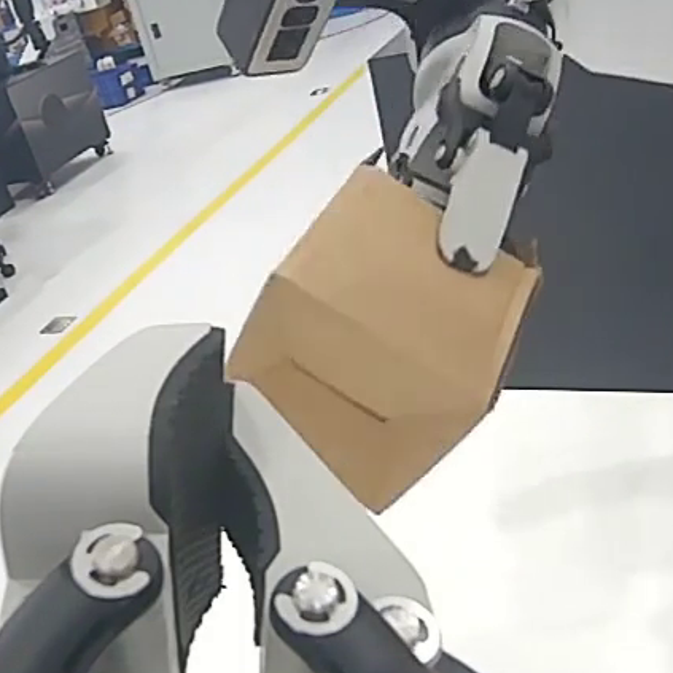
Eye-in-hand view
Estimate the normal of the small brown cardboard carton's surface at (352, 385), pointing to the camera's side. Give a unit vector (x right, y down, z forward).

x=-0.35, y=0.58, z=-0.74

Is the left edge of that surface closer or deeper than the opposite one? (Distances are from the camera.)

Deeper

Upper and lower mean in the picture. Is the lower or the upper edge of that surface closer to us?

The upper edge

